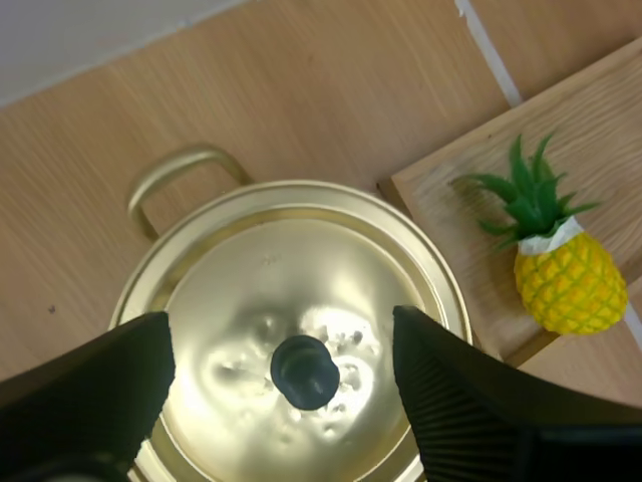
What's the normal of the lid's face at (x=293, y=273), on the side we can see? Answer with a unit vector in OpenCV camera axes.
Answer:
x=0.17, y=-0.04, z=-0.98
